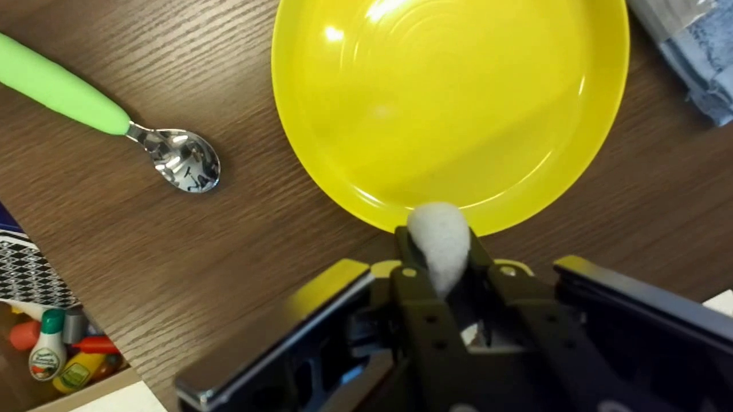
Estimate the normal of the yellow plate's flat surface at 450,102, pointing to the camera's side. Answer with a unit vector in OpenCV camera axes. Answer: (0.07, 0.18, -0.98)
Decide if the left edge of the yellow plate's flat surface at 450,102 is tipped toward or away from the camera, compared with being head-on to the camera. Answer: toward
